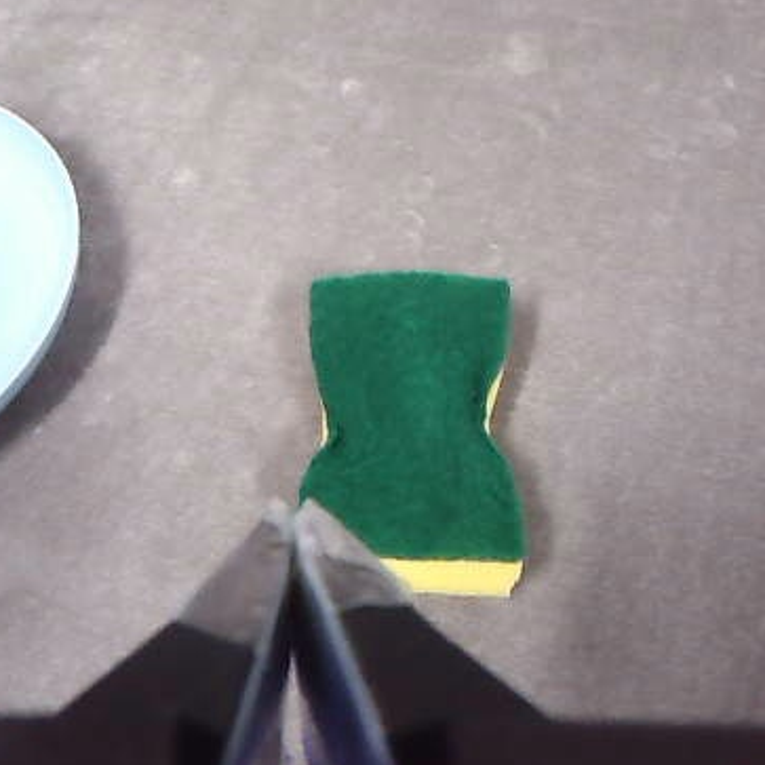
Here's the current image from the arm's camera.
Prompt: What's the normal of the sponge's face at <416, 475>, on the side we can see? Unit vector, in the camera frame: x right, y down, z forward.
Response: (-0.02, -0.45, -0.89)

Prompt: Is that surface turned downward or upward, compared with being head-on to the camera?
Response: Upward

